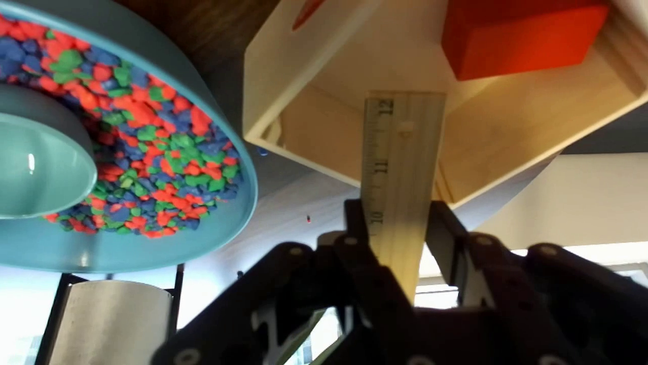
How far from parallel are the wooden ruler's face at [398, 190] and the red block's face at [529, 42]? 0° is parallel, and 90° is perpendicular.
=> 26 degrees
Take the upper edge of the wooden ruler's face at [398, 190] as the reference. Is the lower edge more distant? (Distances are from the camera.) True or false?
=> true
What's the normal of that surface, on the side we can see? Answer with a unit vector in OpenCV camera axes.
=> (-0.01, 0.45, -0.89)
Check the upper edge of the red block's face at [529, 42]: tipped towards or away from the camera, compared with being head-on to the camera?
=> towards the camera
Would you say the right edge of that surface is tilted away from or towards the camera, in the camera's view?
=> away from the camera
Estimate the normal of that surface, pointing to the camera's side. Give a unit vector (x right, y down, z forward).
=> (0.08, 0.79, -0.61)
